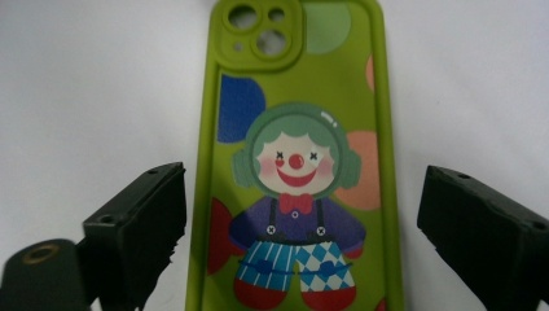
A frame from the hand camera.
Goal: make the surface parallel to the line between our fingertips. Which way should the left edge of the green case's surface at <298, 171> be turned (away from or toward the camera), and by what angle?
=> Turn it 3° toward the camera.
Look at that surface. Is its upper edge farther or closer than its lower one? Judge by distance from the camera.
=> Farther.
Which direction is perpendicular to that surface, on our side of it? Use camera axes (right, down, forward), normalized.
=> [-0.04, -0.23, -0.97]
